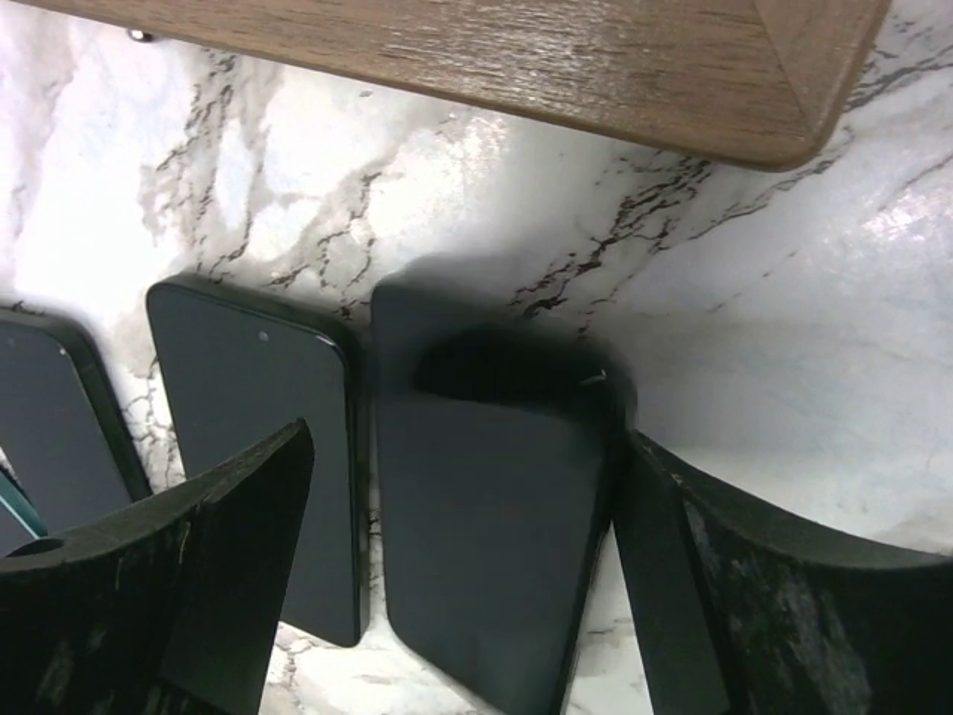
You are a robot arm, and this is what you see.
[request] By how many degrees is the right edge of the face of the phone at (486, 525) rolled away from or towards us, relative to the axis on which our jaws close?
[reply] Towards by 27 degrees
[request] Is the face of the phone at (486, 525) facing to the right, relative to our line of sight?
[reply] Nope
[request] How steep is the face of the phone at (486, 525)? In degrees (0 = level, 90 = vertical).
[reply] 8 degrees
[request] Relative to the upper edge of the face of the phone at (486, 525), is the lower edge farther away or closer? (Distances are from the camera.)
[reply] Farther away
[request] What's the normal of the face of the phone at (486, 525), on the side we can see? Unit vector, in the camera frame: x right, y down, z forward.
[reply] [-0.46, 0.42, -0.78]
